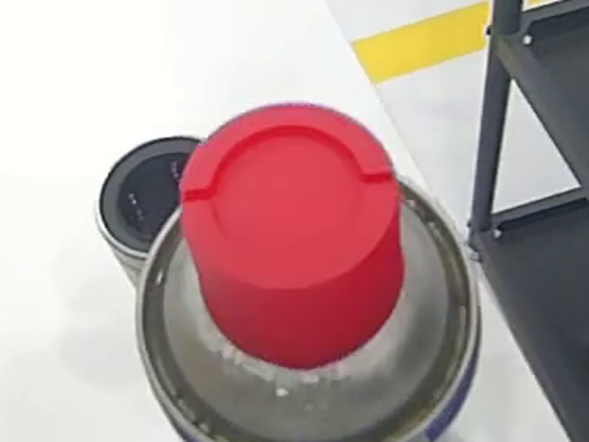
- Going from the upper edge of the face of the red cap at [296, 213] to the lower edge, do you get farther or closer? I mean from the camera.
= closer
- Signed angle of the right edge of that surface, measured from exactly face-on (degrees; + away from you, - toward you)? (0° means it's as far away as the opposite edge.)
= -8
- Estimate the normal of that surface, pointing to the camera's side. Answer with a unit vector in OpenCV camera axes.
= x=-0.12, y=-0.48, z=-0.87
